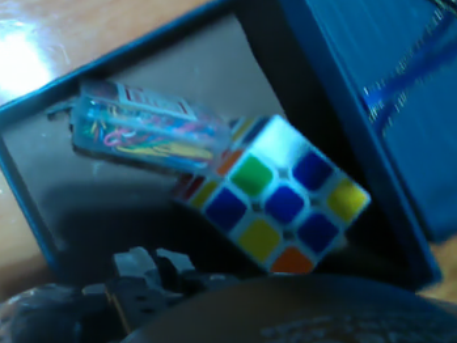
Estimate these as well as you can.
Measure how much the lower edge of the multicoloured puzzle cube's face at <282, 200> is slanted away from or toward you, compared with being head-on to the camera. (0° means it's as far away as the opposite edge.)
5 deg away from me

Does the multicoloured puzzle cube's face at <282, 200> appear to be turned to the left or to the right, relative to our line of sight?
to the right

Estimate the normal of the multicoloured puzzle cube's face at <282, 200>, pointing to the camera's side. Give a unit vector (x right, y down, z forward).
x=0.32, y=0.04, z=-0.95

